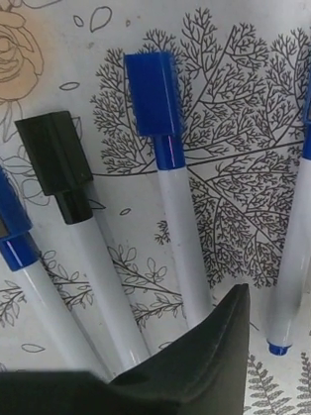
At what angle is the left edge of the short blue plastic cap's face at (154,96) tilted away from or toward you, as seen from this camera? 9° away from me
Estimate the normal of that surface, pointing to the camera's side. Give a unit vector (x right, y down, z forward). [-0.15, 0.26, -0.95]
